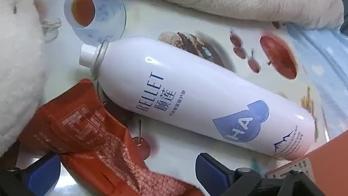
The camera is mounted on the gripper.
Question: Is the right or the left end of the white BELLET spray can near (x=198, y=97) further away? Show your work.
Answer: Ends: right (x=312, y=145); left (x=80, y=52)
Axis, left to right (right, down, forward): (0.90, 0.34, 0.29)
Result: right

